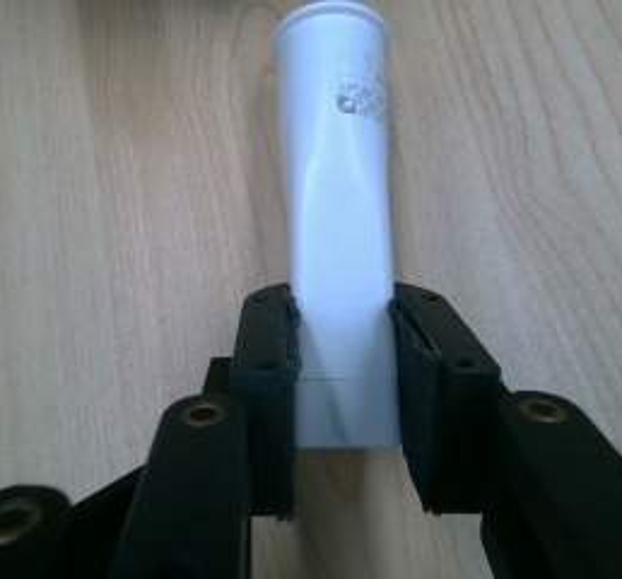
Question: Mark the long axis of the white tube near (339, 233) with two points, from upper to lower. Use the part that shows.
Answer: (324, 2) and (353, 446)

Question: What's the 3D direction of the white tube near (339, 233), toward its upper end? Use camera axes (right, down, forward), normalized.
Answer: x=-0.05, y=-0.98, z=0.21

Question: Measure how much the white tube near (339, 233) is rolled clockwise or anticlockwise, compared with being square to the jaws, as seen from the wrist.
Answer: anticlockwise by 3 deg

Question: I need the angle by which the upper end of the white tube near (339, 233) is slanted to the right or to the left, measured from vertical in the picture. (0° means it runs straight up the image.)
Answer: to the left by 4 deg

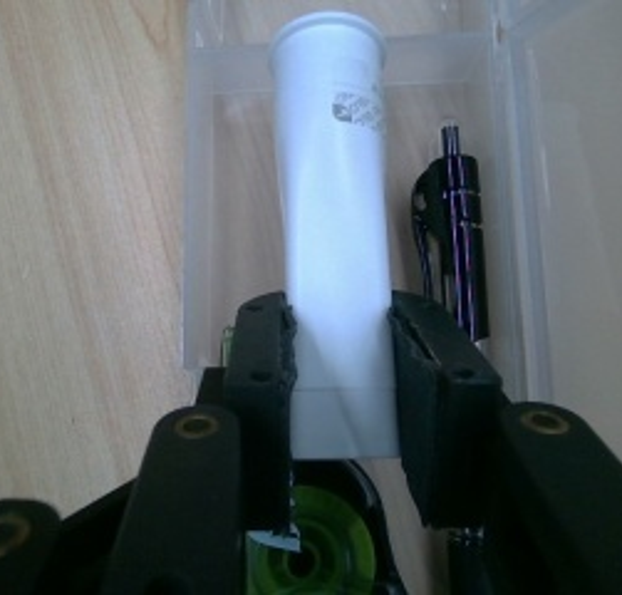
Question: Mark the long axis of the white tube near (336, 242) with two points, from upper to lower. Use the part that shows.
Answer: (324, 12) and (347, 456)

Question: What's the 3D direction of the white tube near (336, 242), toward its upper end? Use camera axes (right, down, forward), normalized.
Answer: x=-0.05, y=-1.00, z=0.06

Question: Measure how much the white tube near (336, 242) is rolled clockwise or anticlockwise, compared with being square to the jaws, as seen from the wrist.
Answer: anticlockwise by 3 deg

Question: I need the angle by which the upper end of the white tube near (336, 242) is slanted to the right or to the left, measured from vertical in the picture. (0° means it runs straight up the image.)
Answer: to the left by 3 deg

